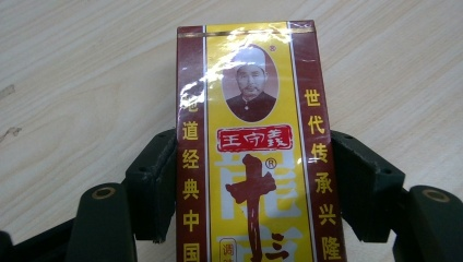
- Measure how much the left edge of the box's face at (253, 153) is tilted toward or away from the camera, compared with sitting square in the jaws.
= 0 degrees.
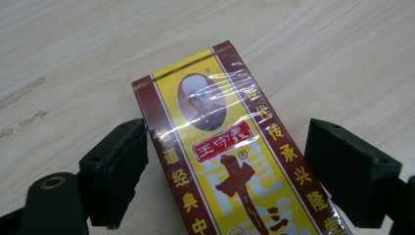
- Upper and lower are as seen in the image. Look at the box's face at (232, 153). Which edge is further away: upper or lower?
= Upper.
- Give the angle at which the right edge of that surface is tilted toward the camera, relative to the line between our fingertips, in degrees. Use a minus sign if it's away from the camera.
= 5
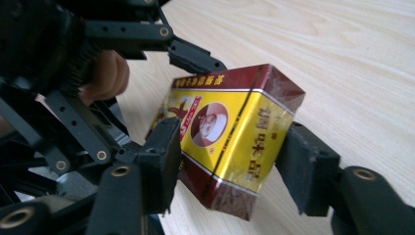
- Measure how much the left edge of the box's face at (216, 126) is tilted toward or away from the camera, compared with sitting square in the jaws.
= Away by 50 degrees.
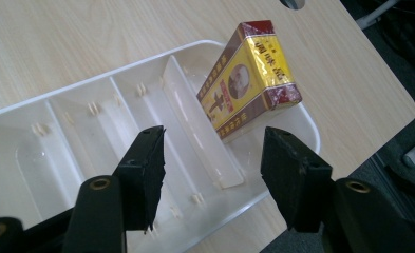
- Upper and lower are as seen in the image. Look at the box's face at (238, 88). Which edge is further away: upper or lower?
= Lower.
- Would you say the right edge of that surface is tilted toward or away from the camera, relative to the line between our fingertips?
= Toward.
